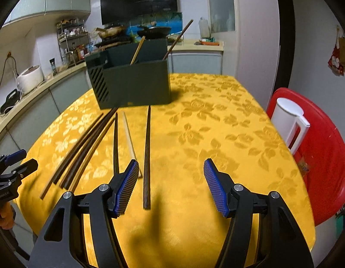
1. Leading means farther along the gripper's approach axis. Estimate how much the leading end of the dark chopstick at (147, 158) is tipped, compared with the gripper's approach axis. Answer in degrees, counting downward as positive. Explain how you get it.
Ends: upper (149, 105); lower (147, 209)
Axis, lower to upper (right, down, forward): [-0.11, -0.63, 0.77]
Fingers: [-0.01, -0.29, 0.96]
Result: -23
